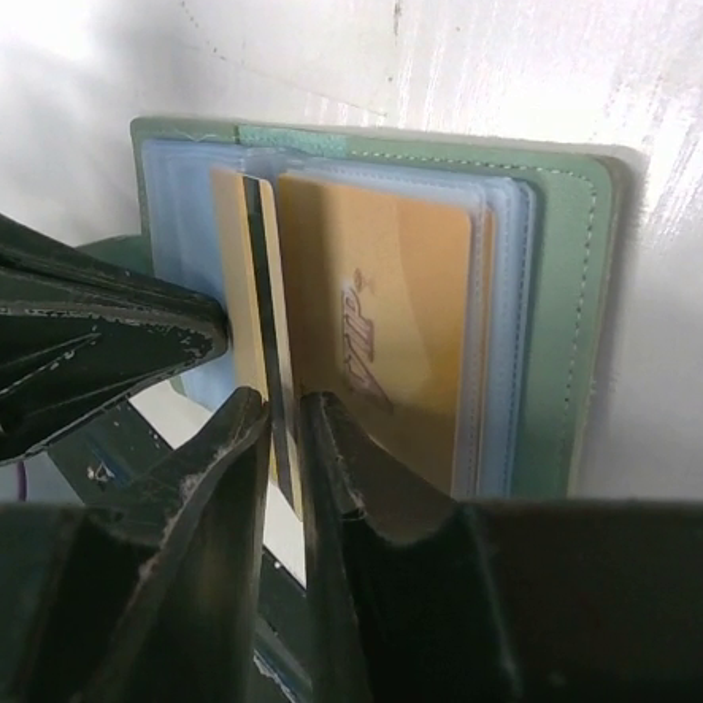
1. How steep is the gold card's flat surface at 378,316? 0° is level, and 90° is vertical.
2°
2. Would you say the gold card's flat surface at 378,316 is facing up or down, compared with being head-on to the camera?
down
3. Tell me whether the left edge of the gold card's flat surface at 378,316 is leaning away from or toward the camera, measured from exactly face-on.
away
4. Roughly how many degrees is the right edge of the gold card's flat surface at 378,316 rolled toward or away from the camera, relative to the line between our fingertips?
46° toward
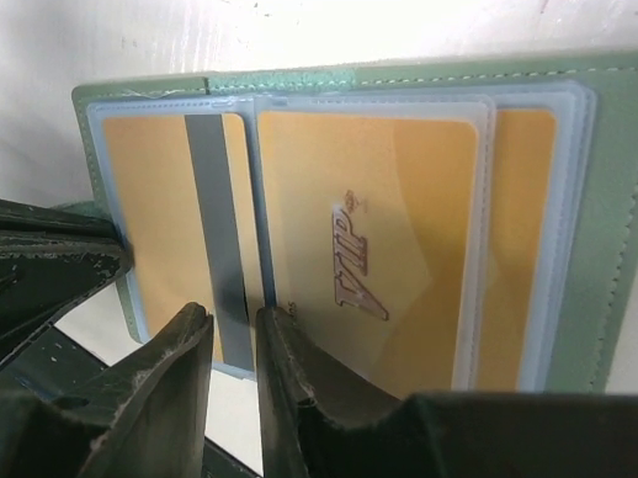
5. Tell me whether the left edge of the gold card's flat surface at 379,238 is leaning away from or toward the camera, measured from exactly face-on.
away
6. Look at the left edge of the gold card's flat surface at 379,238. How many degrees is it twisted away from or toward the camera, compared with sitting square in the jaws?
31° away
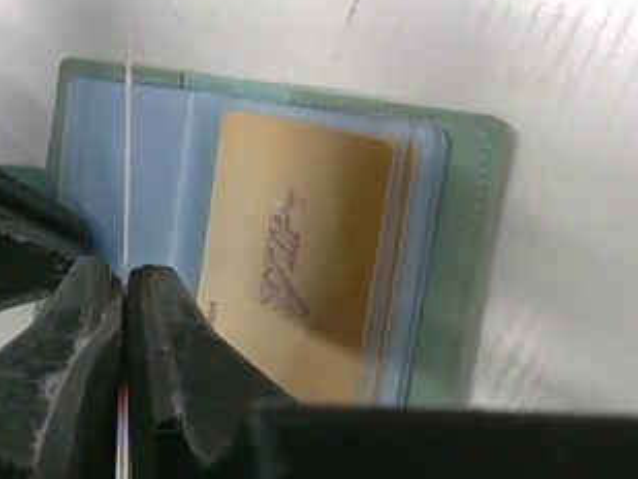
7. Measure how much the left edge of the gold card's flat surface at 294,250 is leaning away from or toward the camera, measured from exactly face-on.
32° away
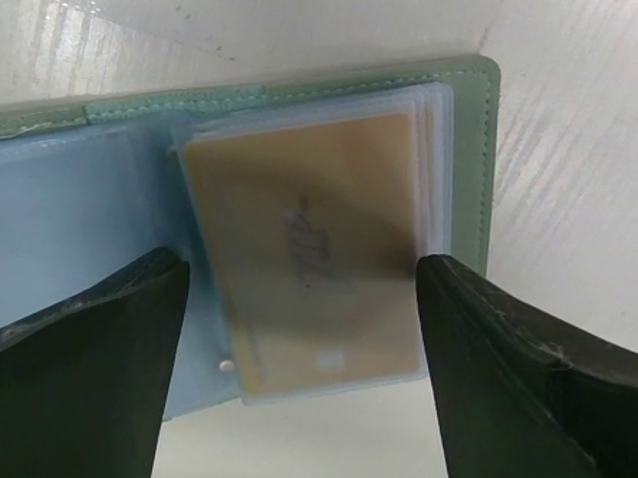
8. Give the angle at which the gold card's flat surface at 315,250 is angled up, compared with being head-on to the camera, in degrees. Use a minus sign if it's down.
-33
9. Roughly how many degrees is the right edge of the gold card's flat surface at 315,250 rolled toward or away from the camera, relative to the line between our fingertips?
7° away
